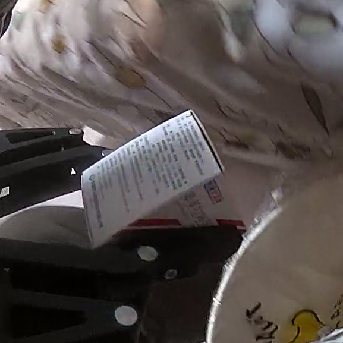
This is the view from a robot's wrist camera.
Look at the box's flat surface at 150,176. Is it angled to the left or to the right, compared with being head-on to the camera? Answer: to the left
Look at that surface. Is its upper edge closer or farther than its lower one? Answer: farther
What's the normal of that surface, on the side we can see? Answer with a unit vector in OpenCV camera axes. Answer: (-0.37, -0.62, -0.69)
